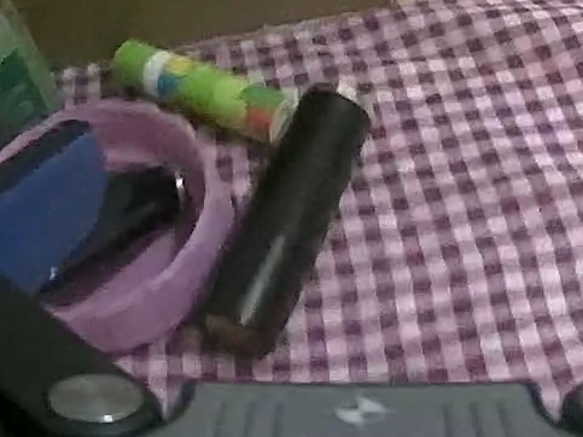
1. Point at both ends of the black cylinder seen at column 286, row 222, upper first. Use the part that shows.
column 346, row 91 and column 226, row 351
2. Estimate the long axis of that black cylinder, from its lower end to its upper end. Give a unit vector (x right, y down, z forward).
[0.38, -0.82, 0.42]
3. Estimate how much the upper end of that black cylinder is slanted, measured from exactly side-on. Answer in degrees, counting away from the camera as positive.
25
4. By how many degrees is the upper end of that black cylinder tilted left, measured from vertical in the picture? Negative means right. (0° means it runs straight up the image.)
-25
